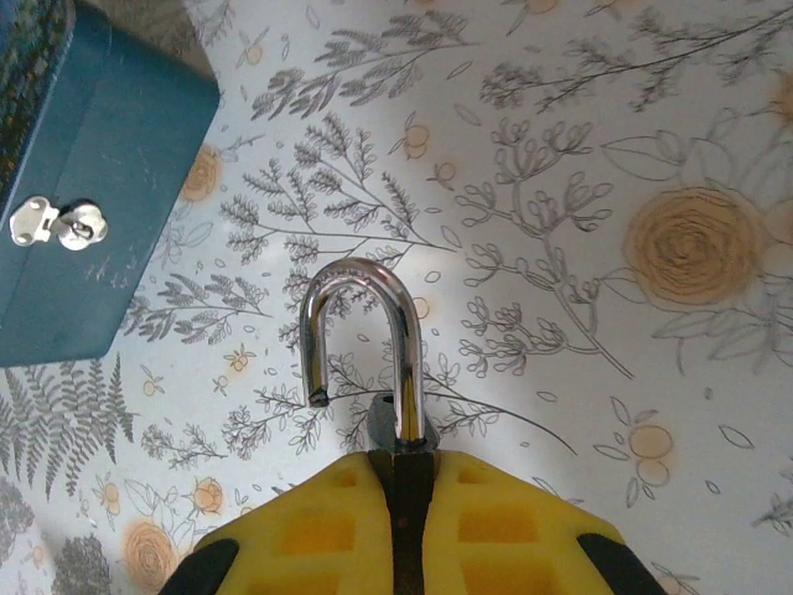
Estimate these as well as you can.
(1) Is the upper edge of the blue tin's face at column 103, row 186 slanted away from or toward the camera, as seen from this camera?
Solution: toward the camera
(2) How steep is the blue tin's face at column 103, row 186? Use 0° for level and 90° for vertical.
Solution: 86°
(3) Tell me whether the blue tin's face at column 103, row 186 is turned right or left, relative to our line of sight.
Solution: right
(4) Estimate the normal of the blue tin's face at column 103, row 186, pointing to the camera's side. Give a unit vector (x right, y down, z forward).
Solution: x=0.78, y=0.54, z=-0.30
